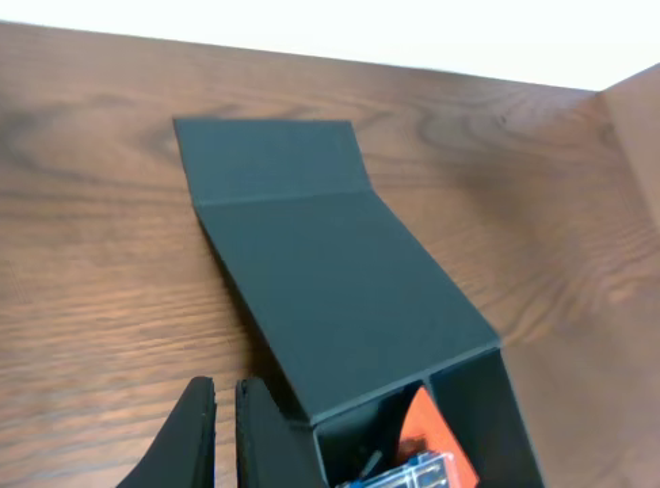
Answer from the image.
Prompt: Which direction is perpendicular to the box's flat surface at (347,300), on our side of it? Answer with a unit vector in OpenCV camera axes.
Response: [0.39, -0.69, -0.60]

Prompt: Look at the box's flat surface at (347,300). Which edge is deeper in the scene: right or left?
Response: The right edge.

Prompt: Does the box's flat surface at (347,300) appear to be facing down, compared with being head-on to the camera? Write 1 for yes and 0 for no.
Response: 0

